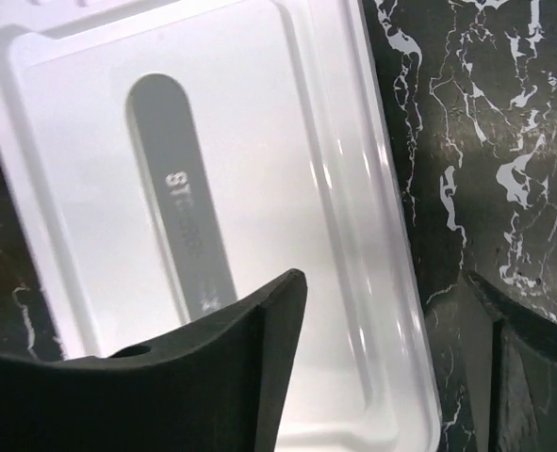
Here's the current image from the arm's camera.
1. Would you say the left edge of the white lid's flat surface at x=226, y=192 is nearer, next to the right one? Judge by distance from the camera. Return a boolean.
False
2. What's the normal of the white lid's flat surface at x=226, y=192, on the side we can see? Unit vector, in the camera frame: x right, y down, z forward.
(-0.45, 0.15, -0.88)
